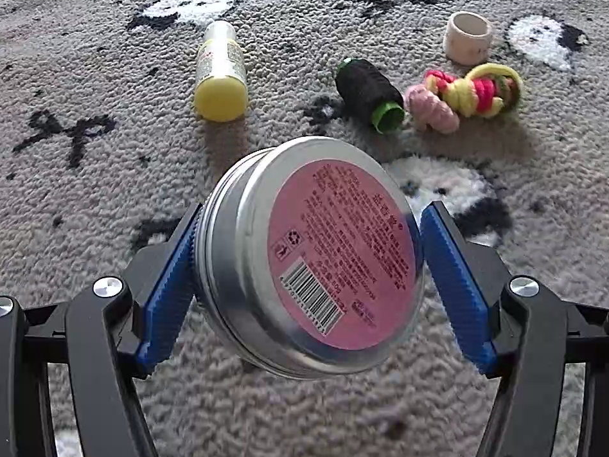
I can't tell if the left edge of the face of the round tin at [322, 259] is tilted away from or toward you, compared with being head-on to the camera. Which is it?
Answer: toward
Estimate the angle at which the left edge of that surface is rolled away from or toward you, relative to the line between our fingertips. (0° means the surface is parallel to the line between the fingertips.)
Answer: 34° toward
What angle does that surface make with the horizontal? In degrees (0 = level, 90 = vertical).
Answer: 36°
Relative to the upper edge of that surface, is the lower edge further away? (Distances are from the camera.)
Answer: no
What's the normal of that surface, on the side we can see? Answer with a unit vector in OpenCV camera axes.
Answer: [0.54, -0.21, -0.81]
